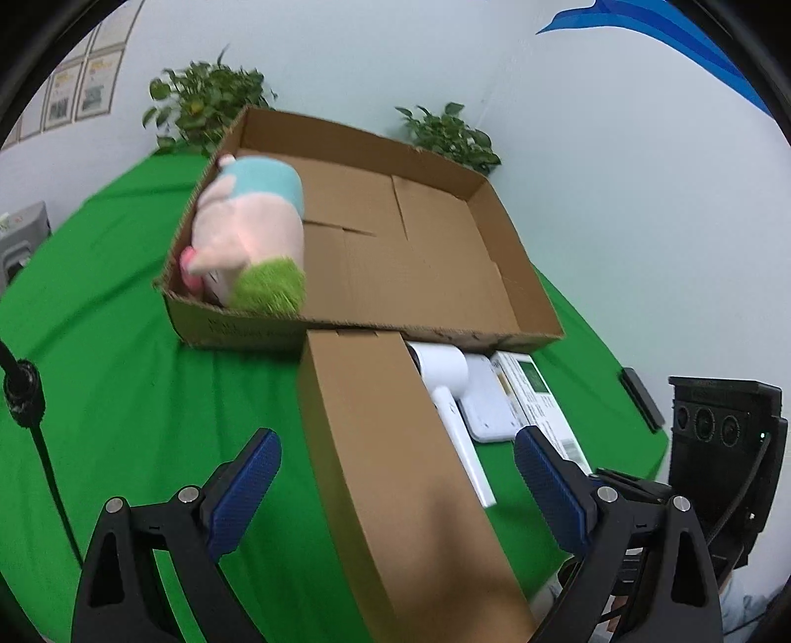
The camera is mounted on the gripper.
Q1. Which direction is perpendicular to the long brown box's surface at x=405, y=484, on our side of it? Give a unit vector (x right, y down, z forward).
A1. [0.35, -0.70, -0.62]

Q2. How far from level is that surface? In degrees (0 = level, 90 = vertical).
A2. 2 deg

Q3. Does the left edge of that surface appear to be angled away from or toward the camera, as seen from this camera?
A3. toward

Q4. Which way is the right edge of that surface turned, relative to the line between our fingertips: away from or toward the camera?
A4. away

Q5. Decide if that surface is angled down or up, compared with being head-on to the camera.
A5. up

